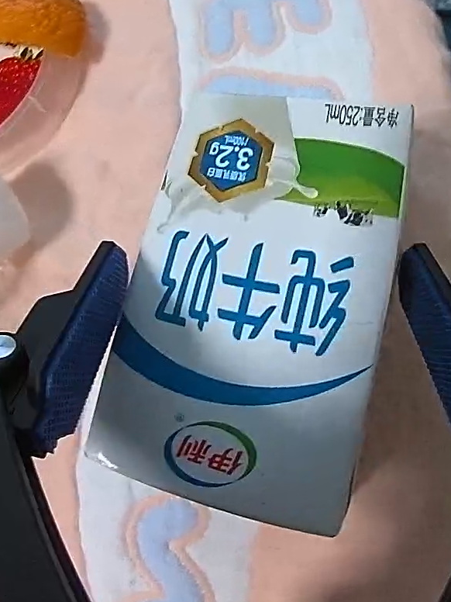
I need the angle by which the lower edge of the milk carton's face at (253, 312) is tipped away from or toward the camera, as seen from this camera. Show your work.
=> Normal (right, down, forward): [-0.30, -0.17, -0.94]
Result: 8° toward
